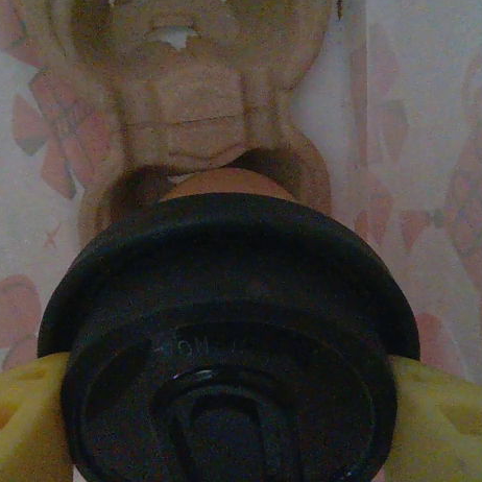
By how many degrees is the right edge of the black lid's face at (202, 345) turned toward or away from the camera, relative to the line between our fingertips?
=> 2° away.
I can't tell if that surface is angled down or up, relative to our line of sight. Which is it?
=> Down.
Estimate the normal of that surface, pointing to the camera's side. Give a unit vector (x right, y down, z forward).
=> [0.06, 0.39, -0.92]
